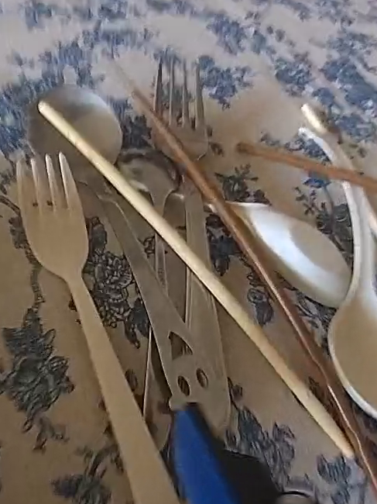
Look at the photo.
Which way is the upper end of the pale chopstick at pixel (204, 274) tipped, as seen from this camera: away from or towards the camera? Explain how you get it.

Ends: upper (39, 102); lower (351, 457)
Axis, lower to upper (right, down, forward): [-0.66, -0.72, 0.19]
Result: away from the camera

